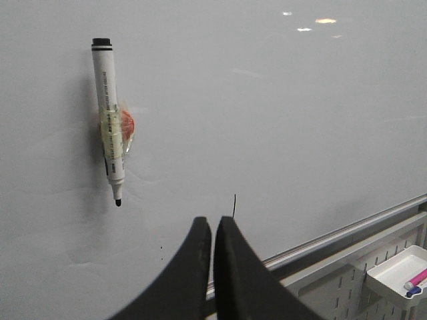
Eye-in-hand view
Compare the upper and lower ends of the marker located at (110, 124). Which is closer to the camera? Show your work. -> Ends: upper (101, 38); lower (118, 206)
Axis, lower to upper (right, down, forward): x=-0.02, y=-0.96, z=-0.28
Result: Upper
